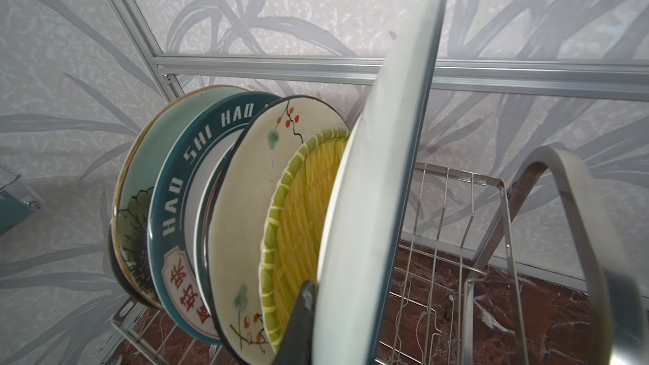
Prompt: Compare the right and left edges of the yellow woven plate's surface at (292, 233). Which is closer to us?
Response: The left edge.

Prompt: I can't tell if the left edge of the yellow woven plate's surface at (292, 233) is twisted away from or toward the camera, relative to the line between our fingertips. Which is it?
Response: Toward the camera.

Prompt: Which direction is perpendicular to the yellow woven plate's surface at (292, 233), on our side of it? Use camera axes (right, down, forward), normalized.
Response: (0.88, 0.04, -0.47)

